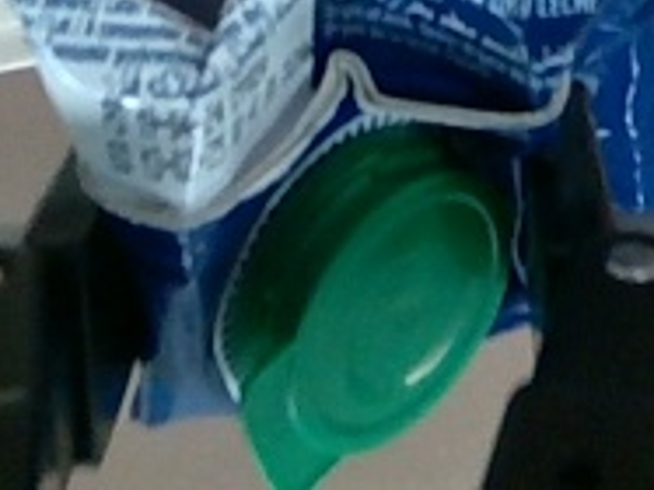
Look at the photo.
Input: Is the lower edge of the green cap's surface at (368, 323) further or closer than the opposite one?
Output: further
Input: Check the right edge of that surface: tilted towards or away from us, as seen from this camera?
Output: away
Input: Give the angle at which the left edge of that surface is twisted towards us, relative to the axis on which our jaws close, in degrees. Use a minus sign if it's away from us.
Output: 26
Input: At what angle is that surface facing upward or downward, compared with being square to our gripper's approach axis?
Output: down by 7°
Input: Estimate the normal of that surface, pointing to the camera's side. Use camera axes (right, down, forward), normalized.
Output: x=0.39, y=0.54, z=-0.75
